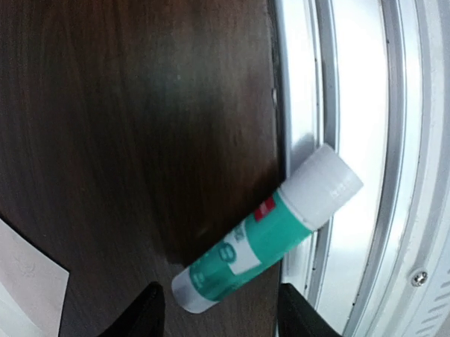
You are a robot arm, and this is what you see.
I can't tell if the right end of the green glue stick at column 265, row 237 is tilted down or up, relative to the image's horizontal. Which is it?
up
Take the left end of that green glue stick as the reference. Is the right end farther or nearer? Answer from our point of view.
nearer
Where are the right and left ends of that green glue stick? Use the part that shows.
column 345, row 163 and column 178, row 302
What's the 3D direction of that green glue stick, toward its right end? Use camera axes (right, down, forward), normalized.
x=0.69, y=-0.69, z=-0.23
